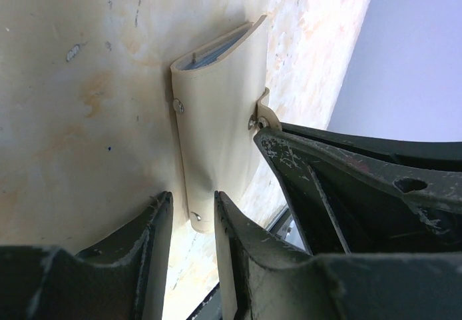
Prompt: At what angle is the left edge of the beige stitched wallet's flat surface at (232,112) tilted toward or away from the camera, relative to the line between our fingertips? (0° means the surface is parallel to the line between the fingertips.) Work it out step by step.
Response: Normal (right, down, forward): [0.85, 0.35, -0.40]
Line between the fingertips: [0.99, 0.00, 0.14]
Result: toward by 52 degrees

